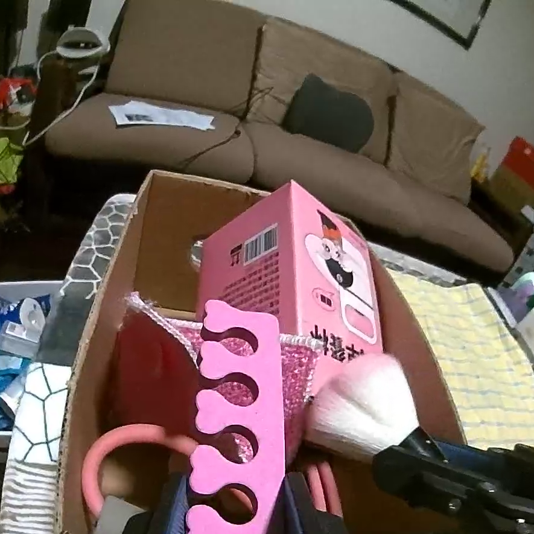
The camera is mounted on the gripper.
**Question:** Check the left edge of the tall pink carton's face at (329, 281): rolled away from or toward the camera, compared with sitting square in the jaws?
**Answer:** Toward the camera.

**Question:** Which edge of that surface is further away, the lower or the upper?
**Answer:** The upper edge.

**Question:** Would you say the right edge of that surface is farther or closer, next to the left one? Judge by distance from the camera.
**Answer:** Farther.

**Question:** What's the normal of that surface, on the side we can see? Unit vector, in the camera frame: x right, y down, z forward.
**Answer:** [0.69, -0.41, -0.59]

